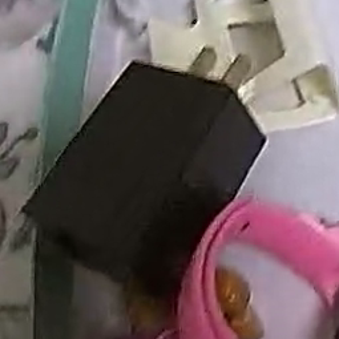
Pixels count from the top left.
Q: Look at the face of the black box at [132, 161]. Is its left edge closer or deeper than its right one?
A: deeper
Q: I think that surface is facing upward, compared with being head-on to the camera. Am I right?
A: yes
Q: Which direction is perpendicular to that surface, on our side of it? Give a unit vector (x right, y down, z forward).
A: (-0.39, -0.57, -0.72)
